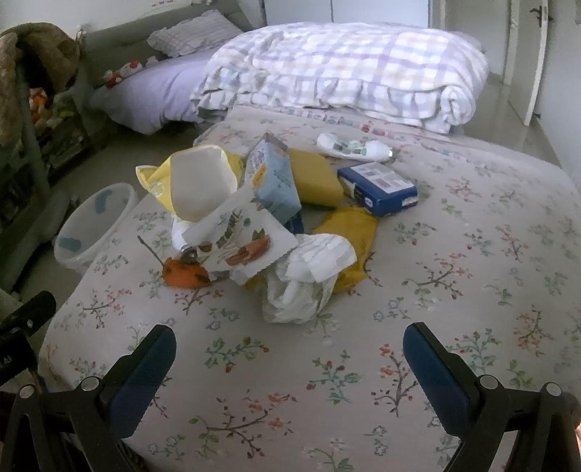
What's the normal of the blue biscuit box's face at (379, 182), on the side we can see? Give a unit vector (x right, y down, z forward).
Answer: [-0.16, -0.76, -0.63]
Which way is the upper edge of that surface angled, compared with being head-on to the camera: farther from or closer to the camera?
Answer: Farther from the camera
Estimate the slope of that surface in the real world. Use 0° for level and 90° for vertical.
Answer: 9°
